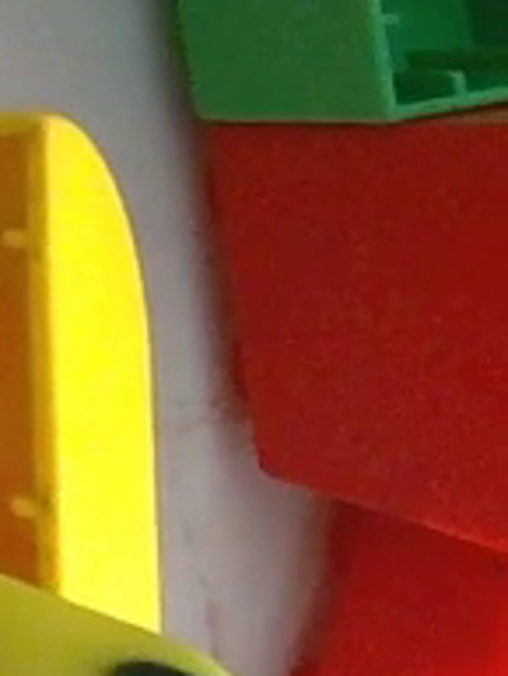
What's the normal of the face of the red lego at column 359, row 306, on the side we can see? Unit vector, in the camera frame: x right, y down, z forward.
x=-0.74, y=0.20, z=-0.64

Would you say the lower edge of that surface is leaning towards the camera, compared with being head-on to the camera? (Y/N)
N

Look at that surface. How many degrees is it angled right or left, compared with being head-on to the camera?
Left by 46°

